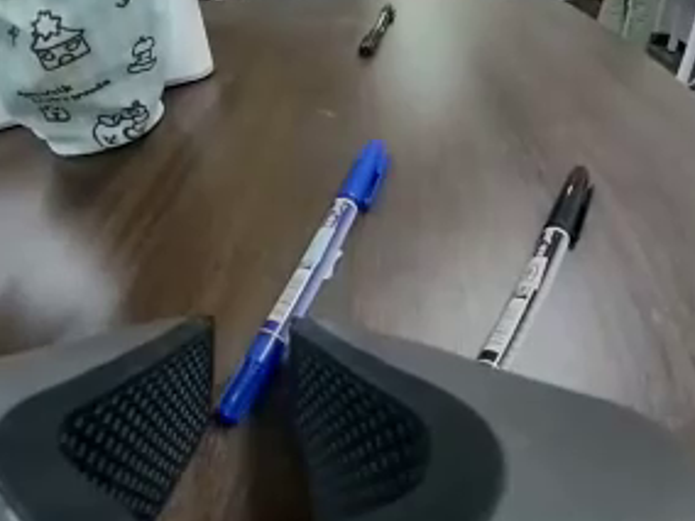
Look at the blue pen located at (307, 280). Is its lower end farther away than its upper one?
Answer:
no
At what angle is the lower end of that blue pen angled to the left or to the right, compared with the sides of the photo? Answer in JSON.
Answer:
{"direction": "left", "degrees": 30}
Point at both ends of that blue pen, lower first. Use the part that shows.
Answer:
(220, 421) and (382, 142)
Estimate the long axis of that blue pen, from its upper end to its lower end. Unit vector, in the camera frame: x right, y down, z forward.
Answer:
[-0.37, 0.74, -0.56]
